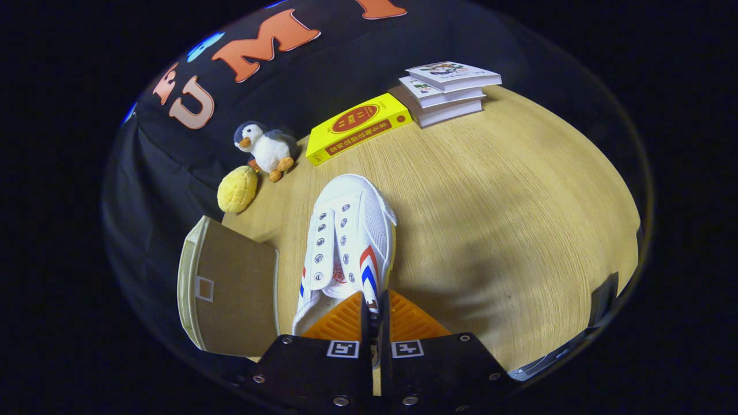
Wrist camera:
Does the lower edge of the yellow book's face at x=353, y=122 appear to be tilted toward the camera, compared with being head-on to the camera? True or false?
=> true
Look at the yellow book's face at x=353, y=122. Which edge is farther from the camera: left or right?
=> the left edge
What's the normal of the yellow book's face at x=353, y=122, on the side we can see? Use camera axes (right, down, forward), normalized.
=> [-0.45, -0.48, -0.75]
